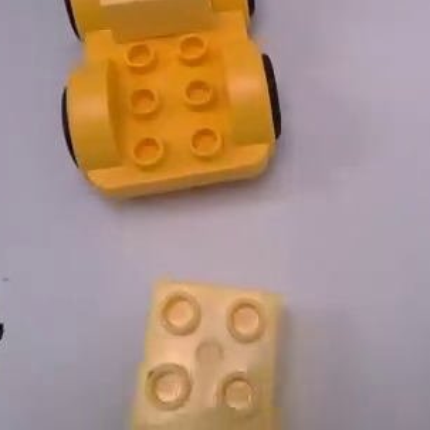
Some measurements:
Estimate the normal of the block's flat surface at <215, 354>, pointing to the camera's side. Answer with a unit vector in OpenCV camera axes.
x=-0.04, y=-0.32, z=-0.95

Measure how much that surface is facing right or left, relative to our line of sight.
Left by 2 degrees

